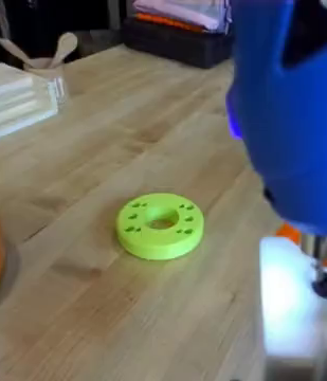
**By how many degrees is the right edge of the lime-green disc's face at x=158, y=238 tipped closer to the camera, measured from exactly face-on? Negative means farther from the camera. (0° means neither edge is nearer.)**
5

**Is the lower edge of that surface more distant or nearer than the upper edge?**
nearer

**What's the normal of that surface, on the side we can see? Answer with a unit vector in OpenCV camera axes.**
[-0.04, -0.80, -0.59]

